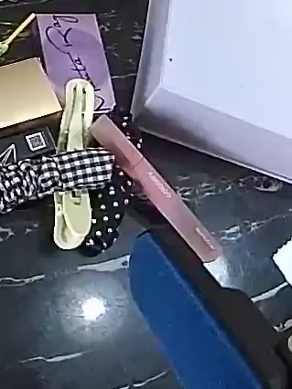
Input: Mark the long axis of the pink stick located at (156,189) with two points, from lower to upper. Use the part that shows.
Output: (216,259) and (94,120)
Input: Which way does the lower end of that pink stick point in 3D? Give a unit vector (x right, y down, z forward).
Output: x=0.65, y=0.71, z=0.26
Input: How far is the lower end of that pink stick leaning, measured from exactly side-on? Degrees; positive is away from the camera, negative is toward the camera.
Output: 16
